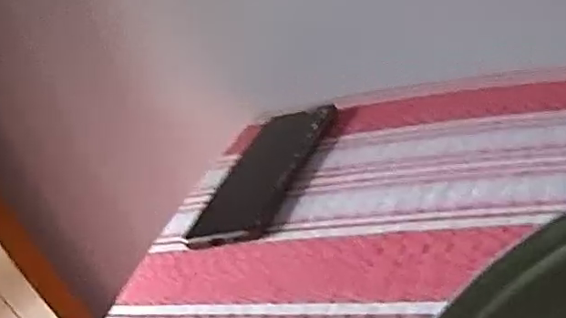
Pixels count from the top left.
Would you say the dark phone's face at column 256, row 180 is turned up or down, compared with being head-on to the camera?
up
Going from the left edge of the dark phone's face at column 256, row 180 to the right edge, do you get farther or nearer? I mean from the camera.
nearer
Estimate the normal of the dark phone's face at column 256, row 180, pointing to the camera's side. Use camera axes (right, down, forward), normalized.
[-0.43, -0.80, -0.41]
